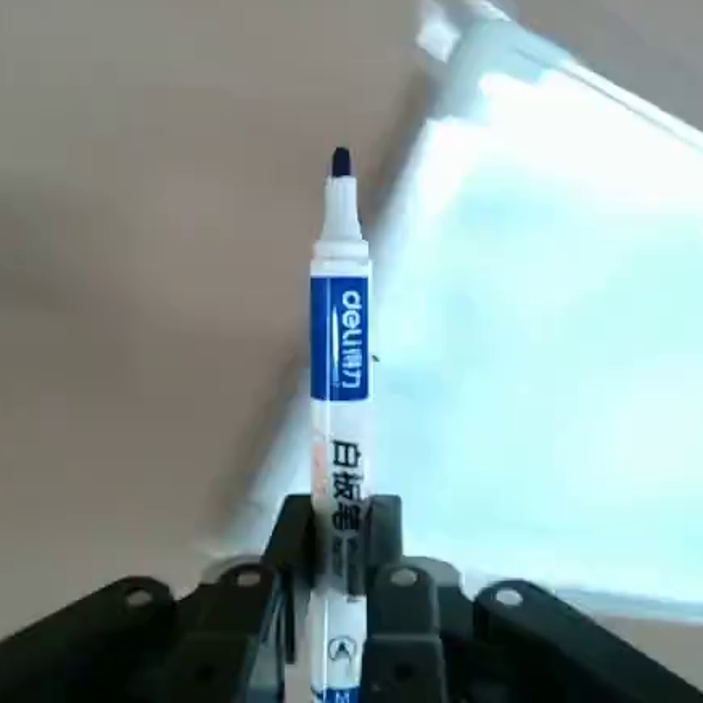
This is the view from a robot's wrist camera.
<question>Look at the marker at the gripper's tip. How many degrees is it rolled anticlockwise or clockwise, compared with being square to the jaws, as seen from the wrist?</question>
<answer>clockwise by 1 degree</answer>
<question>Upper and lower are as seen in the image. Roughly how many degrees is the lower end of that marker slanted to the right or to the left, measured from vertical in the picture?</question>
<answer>0 degrees</answer>
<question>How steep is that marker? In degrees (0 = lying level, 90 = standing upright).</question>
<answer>25 degrees</answer>
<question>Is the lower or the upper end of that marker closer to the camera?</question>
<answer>upper</answer>
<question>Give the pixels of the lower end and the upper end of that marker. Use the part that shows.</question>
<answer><338, 702> and <342, 148></answer>
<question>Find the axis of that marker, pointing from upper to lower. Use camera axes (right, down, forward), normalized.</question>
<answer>(-0.01, 1.00, 0.07)</answer>
